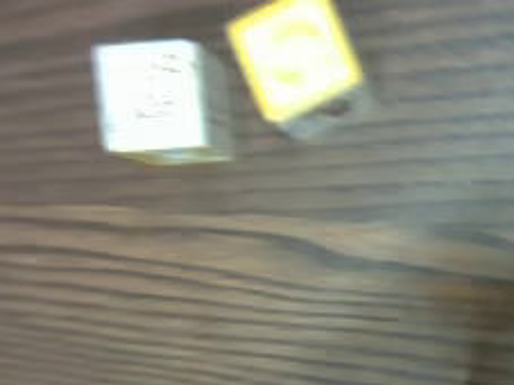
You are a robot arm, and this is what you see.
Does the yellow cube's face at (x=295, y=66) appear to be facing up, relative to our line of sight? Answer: yes
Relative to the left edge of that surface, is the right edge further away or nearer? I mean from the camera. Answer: nearer
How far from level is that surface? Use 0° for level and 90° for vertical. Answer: 0°
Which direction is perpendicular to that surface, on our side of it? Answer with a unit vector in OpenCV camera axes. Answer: x=-0.34, y=-0.11, z=-0.93
